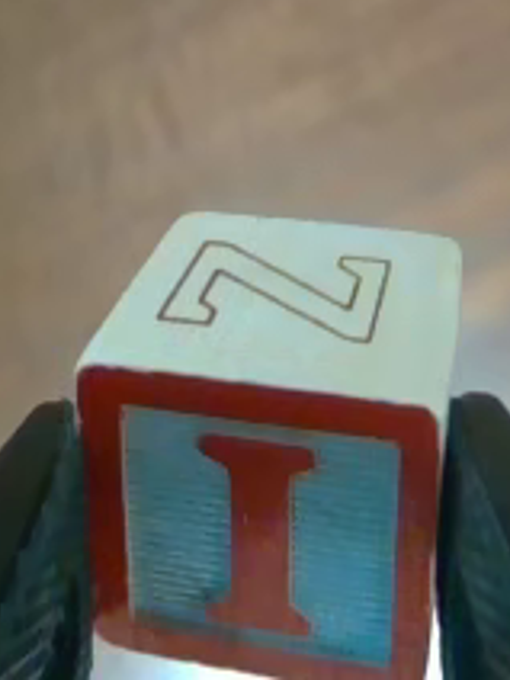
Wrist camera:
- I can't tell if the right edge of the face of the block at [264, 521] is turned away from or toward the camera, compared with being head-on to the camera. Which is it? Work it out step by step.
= Normal (right, down, forward): [-0.21, 0.48, -0.85]
Result: toward
